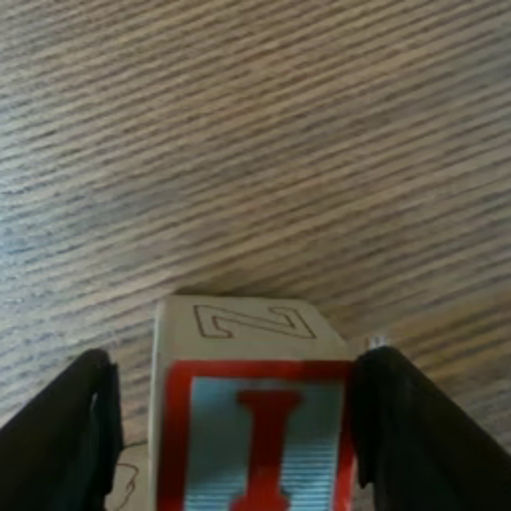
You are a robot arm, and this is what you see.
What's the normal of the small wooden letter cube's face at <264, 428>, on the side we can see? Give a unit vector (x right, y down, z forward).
x=0.16, y=0.14, z=-0.98
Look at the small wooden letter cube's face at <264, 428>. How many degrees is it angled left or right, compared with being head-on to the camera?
right by 11°
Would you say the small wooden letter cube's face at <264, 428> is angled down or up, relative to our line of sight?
down
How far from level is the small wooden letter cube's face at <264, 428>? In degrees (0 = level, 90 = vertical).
9°
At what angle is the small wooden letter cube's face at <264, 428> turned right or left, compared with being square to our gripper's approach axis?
right by 9°
